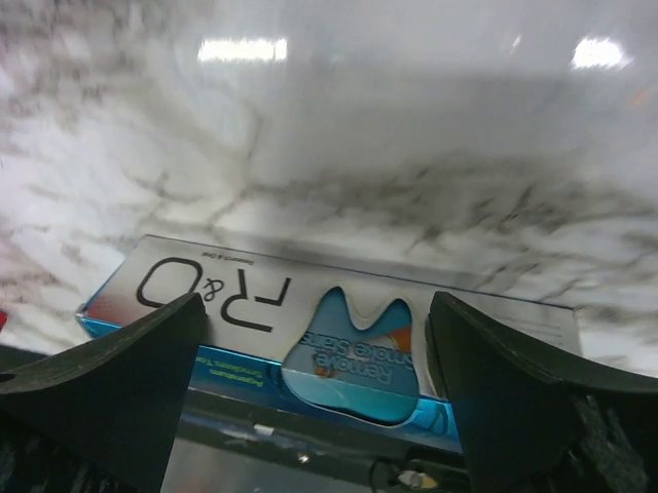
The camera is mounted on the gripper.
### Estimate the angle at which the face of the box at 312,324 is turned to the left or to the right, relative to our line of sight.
left by 2 degrees

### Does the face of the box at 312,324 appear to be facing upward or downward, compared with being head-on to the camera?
up

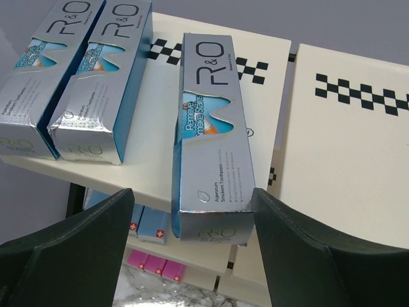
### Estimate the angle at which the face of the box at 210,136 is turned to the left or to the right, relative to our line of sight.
right by 8 degrees

